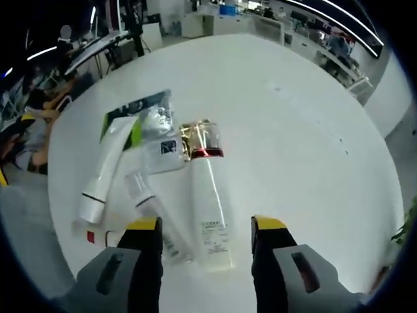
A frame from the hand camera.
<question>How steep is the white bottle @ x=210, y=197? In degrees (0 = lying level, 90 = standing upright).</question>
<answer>1°</answer>
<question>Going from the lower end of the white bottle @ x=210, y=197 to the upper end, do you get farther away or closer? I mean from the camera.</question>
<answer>farther away</answer>
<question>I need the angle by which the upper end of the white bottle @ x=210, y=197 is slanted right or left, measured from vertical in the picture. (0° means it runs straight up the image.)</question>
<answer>4° left</answer>
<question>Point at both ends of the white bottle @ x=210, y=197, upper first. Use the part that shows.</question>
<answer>x=205, y=122 and x=214, y=271</answer>
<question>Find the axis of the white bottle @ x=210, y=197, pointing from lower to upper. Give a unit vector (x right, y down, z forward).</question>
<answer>x=-0.06, y=-0.87, z=0.48</answer>
